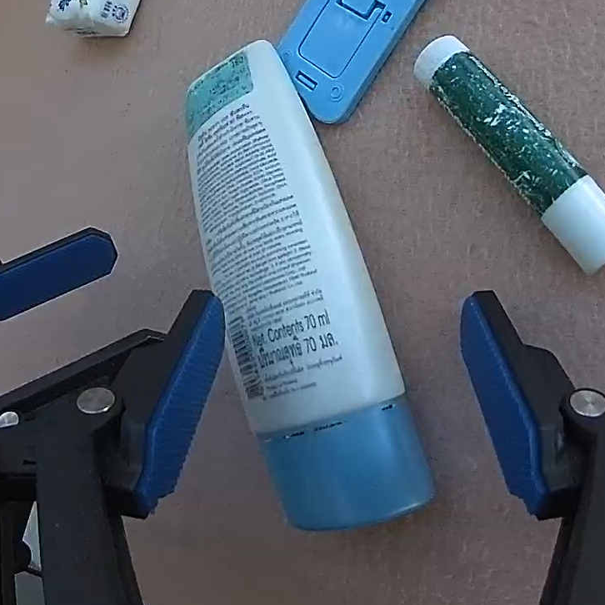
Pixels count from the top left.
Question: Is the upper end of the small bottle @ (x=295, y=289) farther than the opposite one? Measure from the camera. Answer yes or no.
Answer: yes

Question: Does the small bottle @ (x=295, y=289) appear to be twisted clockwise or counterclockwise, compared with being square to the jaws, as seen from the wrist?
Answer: counterclockwise

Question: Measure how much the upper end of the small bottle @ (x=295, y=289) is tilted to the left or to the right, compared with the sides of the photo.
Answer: 16° to the left

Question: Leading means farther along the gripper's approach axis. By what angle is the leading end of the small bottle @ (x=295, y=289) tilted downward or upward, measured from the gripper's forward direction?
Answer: 52° upward

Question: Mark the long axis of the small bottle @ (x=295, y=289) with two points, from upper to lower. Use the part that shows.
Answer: (x=231, y=48) and (x=370, y=525)

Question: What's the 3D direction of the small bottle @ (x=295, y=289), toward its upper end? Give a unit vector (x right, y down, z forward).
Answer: x=-0.27, y=-0.95, z=0.16

